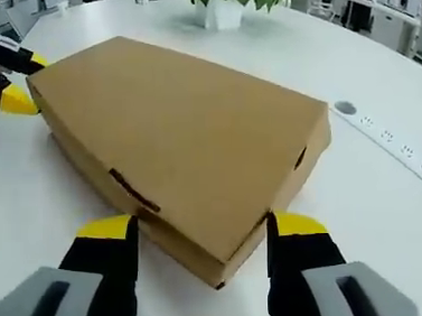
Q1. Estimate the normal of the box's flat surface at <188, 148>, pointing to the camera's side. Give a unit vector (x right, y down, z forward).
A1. x=0.00, y=-0.67, z=-0.74

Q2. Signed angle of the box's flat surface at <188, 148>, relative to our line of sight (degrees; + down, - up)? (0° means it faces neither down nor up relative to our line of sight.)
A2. -44

